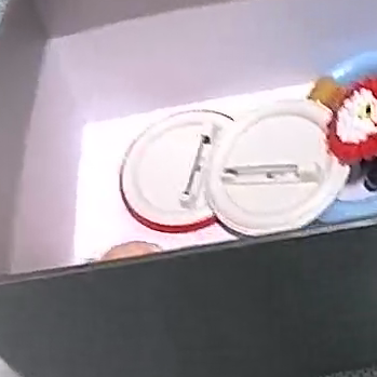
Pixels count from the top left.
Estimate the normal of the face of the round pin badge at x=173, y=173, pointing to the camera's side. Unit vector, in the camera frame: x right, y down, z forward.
(-0.27, -0.56, -0.78)
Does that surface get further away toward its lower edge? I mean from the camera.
No.
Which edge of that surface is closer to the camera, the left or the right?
Right.
